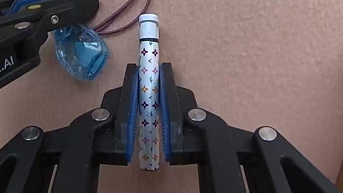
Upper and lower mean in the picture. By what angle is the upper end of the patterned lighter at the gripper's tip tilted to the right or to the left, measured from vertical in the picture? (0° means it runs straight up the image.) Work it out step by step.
Ends: upper (148, 14); lower (150, 170)
Result: 1° to the left

